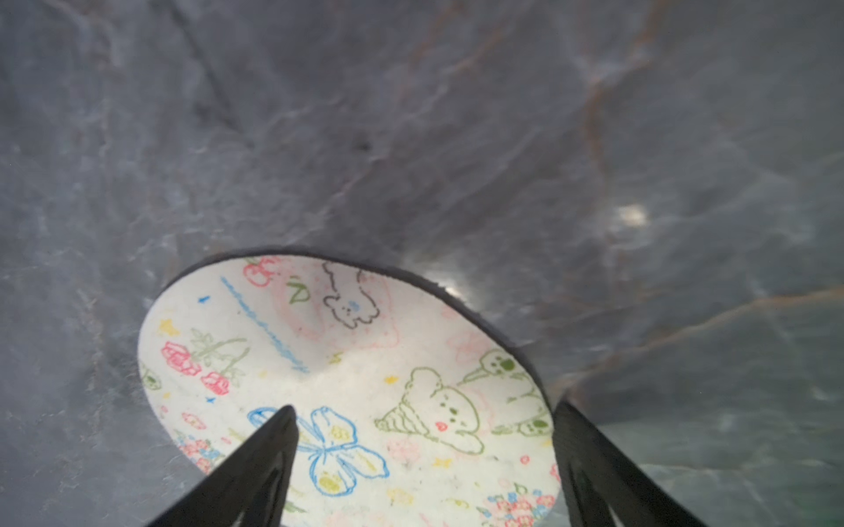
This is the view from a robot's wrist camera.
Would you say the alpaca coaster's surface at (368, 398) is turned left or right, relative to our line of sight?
left

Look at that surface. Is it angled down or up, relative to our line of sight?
down

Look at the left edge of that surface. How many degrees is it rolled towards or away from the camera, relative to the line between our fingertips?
11 degrees away

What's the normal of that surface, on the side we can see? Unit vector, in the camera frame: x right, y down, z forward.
(-0.19, 0.43, -0.88)

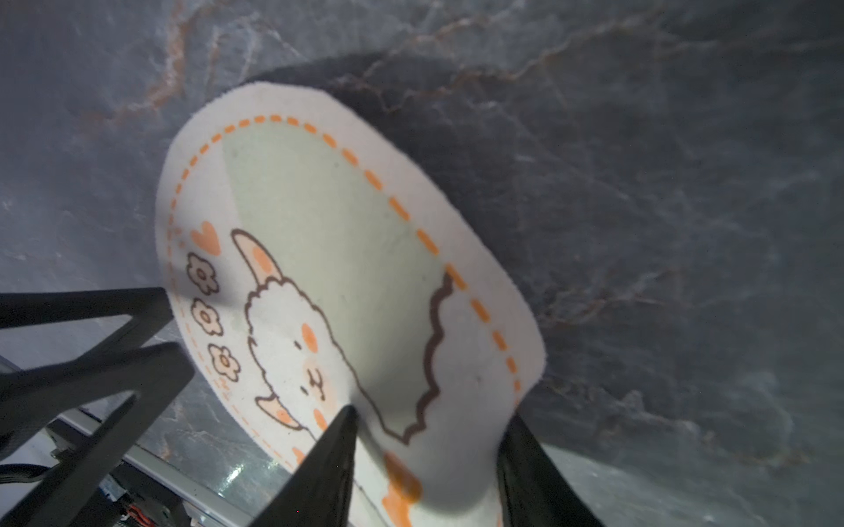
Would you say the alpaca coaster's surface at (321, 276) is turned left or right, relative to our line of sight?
left

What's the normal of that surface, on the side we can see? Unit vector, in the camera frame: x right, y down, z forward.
(-0.42, 0.31, -0.85)

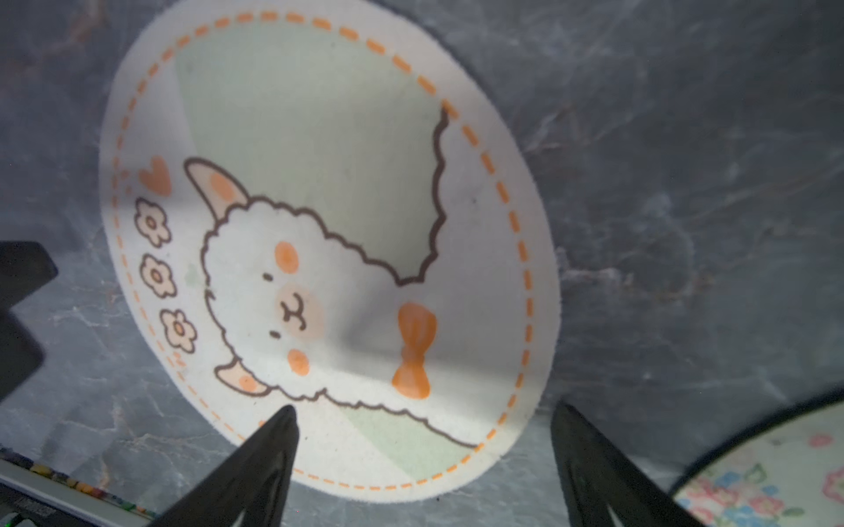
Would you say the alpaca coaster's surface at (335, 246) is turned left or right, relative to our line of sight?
left

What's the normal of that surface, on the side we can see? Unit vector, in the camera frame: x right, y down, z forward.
(-0.24, 0.32, -0.92)

